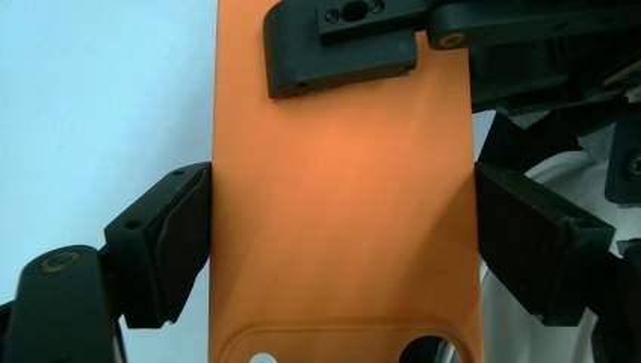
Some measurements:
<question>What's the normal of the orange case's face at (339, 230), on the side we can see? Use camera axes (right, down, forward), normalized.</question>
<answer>x=0.00, y=-0.02, z=-1.00</answer>
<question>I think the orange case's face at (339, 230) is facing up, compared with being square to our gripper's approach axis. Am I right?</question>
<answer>Yes.</answer>
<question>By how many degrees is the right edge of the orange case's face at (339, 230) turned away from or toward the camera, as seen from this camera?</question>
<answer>3° away from the camera.</answer>
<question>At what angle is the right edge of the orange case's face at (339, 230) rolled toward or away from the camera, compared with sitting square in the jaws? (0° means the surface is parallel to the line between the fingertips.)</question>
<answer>0°.</answer>
